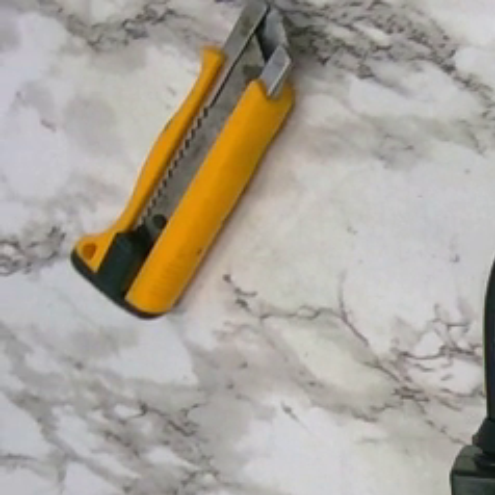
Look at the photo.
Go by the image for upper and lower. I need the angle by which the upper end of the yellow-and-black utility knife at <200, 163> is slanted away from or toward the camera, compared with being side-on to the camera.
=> 37 degrees toward
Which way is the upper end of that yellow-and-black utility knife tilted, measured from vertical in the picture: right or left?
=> right
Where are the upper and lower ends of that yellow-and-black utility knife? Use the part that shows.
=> <283, 17> and <119, 306>
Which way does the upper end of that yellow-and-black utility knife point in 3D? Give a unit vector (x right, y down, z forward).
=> x=0.43, y=-0.66, z=-0.62
